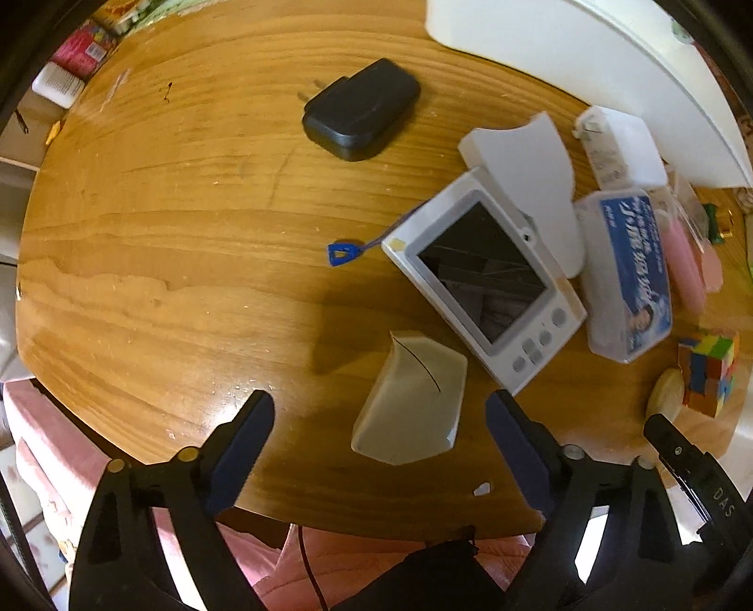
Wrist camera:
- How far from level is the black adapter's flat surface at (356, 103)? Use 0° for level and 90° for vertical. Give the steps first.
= Normal (right, down, forward): [0.05, 0.02, -1.00]
Up: [0.00, 0.04, -1.00]
Result: 3°
